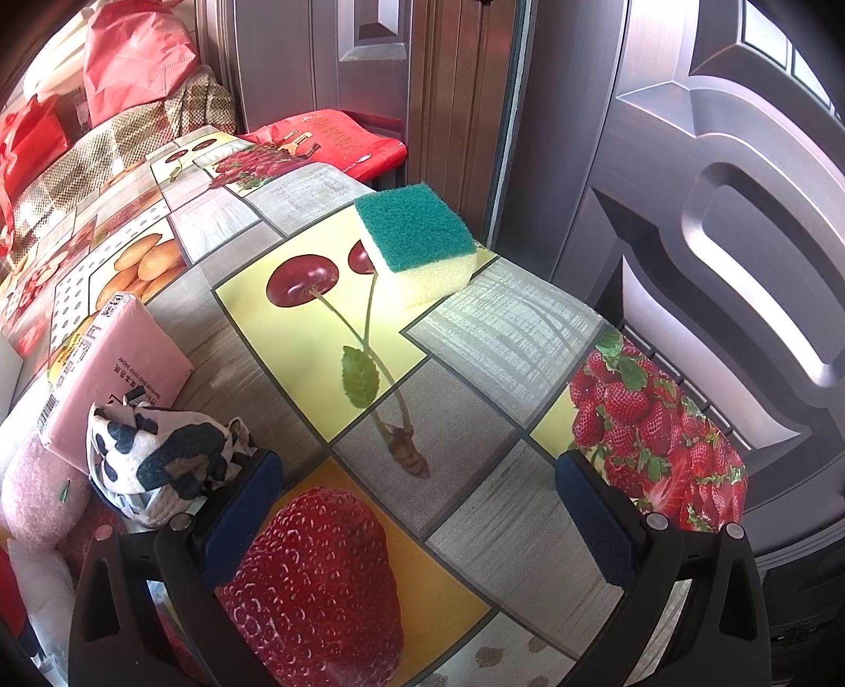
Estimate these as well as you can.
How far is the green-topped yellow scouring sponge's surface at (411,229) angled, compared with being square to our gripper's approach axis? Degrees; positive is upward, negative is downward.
41

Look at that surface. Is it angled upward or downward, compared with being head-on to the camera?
upward

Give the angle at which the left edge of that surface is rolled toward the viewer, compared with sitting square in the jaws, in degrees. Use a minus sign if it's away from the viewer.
-2

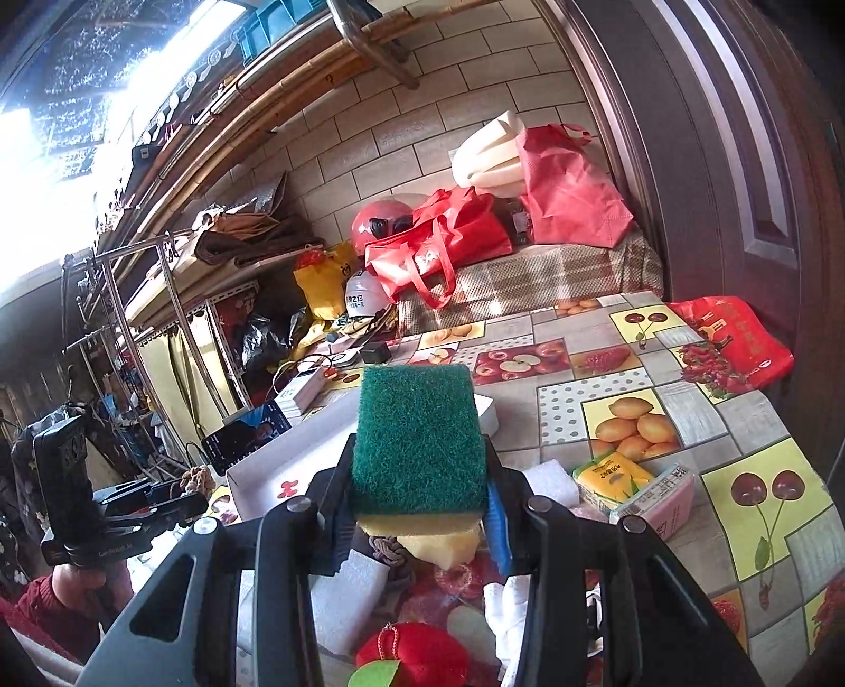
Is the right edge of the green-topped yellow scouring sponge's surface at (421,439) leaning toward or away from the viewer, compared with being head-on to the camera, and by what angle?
0 degrees

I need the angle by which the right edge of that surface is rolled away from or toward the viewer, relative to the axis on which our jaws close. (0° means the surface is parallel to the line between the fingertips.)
1 degree toward the viewer

